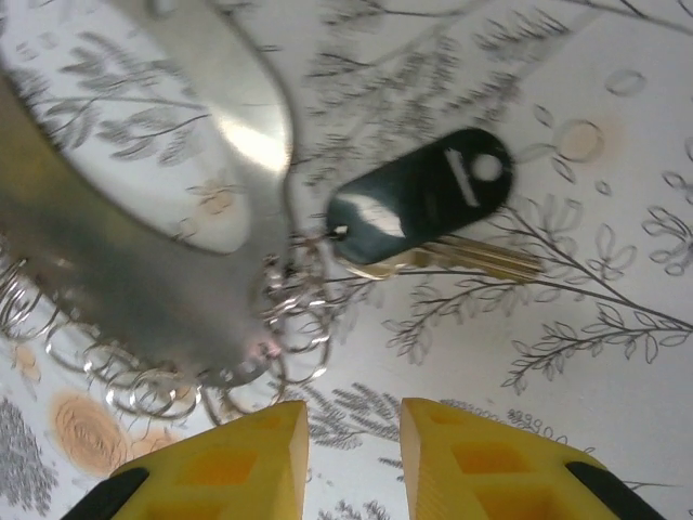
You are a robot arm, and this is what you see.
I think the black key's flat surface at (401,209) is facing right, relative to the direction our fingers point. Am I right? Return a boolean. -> false
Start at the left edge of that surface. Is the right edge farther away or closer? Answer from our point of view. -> closer
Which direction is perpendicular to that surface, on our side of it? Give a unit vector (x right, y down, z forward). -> x=-0.34, y=0.26, z=-0.90
